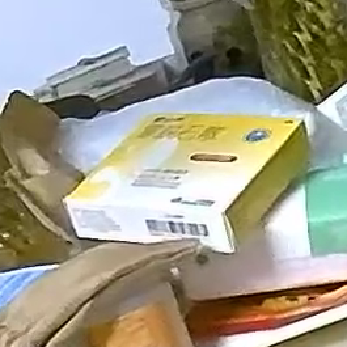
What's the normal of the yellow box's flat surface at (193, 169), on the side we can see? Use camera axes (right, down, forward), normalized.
(-0.27, -0.82, -0.49)

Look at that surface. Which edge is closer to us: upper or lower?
Lower.

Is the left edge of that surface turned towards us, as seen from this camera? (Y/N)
N

